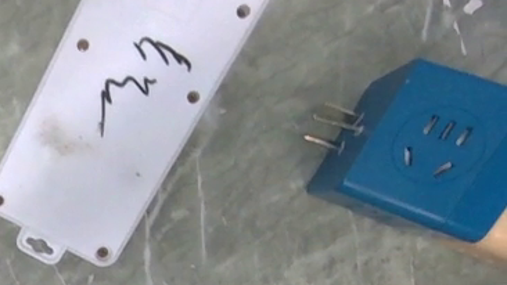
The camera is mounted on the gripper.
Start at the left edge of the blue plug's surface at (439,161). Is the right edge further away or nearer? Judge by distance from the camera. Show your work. Normal (right, down, forward): (0.16, -0.05, -0.99)
Result: Further away
